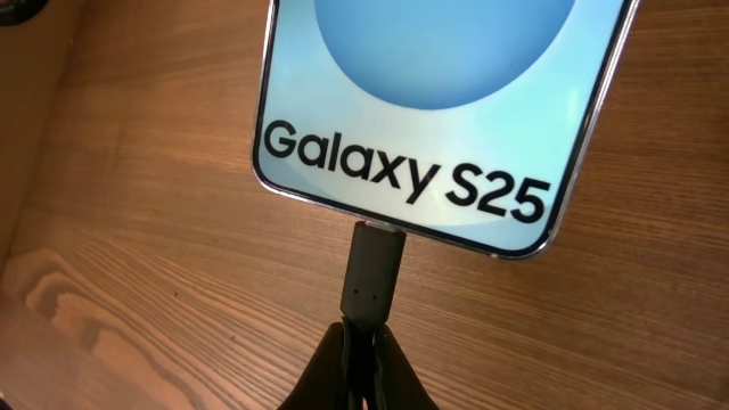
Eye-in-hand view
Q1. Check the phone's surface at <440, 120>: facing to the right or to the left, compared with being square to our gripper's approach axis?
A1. Left.

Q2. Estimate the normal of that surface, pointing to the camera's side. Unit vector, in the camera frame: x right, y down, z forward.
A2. (-0.28, 0.13, -0.95)

